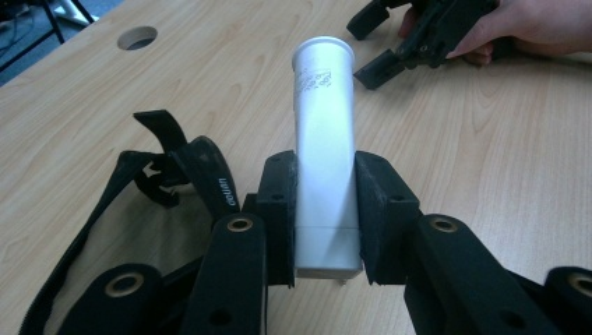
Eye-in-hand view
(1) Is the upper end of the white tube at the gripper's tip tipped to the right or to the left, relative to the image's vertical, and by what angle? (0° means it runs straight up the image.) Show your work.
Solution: Ends: upper (323, 36); lower (326, 278)
Result: 1° left
